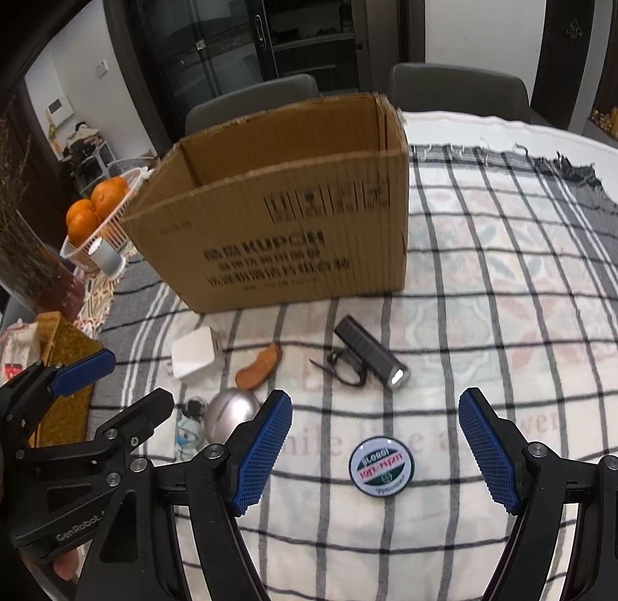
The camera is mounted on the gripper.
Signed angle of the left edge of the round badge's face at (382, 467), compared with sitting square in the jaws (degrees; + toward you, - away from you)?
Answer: -4
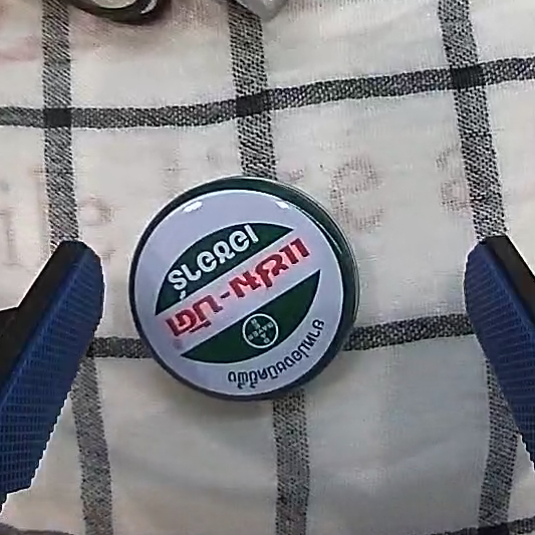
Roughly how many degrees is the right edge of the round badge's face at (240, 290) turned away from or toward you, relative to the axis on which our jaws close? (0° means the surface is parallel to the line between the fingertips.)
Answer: Toward by 5 degrees.
